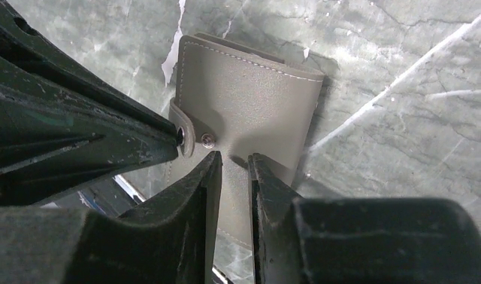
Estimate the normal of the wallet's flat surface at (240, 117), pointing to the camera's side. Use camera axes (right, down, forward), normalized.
(-0.43, 0.37, -0.82)
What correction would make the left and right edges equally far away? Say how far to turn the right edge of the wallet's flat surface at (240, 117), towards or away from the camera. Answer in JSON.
{"turn": "away", "degrees": 27}
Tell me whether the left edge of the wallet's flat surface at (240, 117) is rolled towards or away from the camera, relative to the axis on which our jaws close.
away
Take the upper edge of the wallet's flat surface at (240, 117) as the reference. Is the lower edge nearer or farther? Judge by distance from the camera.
farther
